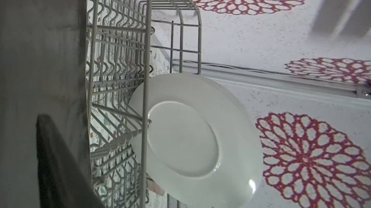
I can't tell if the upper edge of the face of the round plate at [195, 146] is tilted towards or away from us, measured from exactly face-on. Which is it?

Towards.

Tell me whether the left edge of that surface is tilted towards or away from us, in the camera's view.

Away.

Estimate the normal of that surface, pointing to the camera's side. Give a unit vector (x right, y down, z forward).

[-0.26, 0.11, -0.96]

